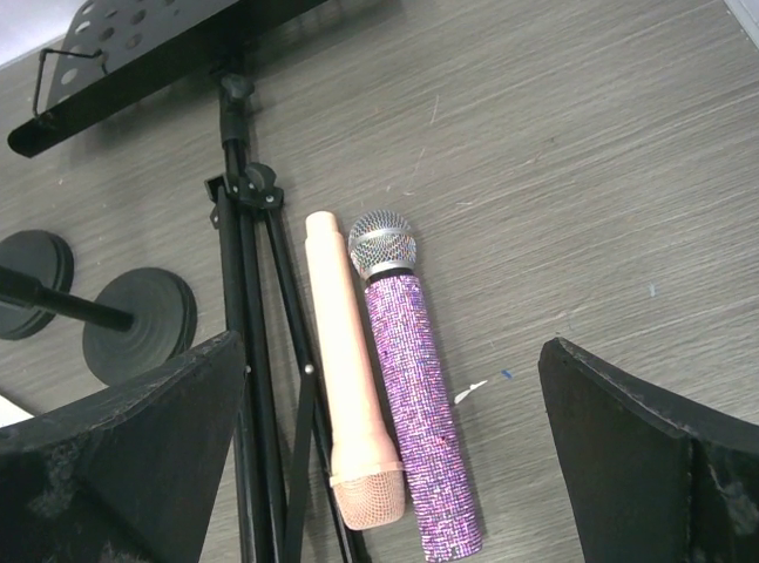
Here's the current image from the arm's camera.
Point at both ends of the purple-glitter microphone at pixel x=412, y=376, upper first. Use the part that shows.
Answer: x=377, y=210 and x=452, y=560
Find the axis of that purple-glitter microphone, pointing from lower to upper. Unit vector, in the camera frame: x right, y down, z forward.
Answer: [-0.19, -0.93, 0.32]
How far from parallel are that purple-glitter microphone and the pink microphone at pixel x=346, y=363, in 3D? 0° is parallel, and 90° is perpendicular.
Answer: 9 degrees
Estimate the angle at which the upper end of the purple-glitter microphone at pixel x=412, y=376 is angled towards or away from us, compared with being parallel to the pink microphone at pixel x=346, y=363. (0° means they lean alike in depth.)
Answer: 9 degrees towards us
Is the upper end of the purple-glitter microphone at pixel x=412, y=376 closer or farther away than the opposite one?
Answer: farther away
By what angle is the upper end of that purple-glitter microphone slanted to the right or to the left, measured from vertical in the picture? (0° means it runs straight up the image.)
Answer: 12 degrees to the left
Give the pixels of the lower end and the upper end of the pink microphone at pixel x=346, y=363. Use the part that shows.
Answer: x=376, y=525 and x=318, y=212
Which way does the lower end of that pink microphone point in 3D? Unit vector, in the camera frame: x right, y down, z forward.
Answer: [0.20, 0.86, -0.46]
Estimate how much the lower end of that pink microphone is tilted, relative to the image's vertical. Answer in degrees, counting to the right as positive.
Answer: 11
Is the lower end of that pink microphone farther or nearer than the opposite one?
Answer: nearer
